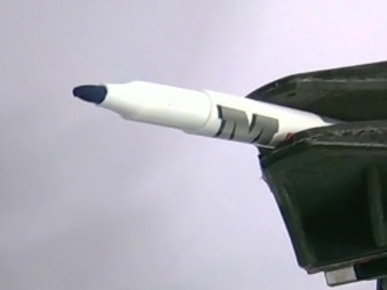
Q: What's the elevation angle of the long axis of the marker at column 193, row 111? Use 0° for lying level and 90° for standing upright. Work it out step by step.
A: Ends: right column 330, row 135; left column 73, row 89
Axis, left to right (right, down, forward): x=0.67, y=0.14, z=0.73
Up: x=0.83, y=-0.55, z=0.05
Result: 31°.
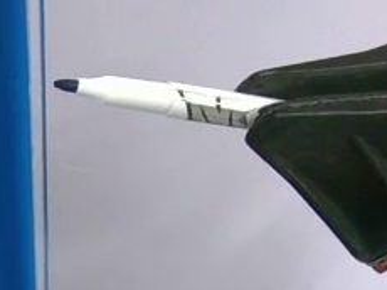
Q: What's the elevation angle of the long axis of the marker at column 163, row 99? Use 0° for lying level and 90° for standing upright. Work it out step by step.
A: Ends: left column 54, row 83; right column 273, row 115
Axis, right to left (right, down, forward): x=-0.89, y=-0.14, z=-0.43
Up: x=0.84, y=-0.54, z=-0.08
Result: 40°.
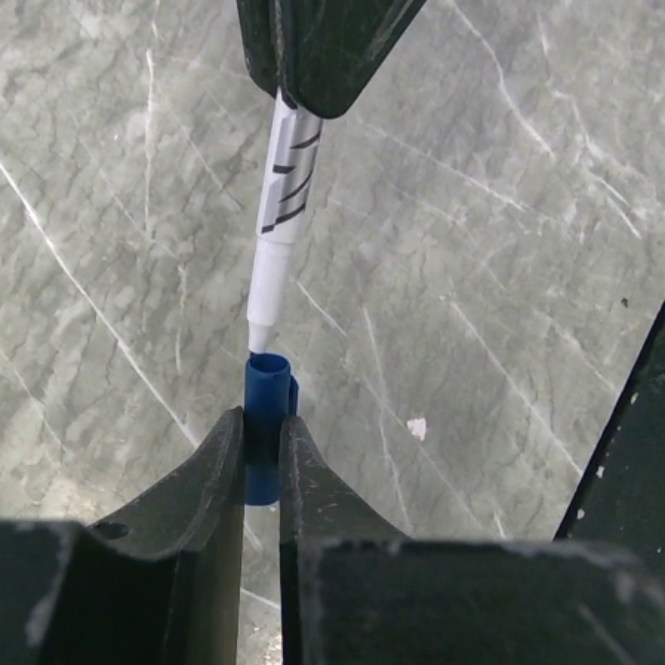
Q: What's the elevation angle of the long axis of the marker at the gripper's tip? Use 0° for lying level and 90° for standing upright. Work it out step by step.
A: Ends: upper column 303, row 97; lower column 254, row 353
Axis, lower to upper (right, down, forward): x=0.23, y=-0.85, z=-0.48
Up: x=0.18, y=-0.25, z=-0.95
Result: 45°.
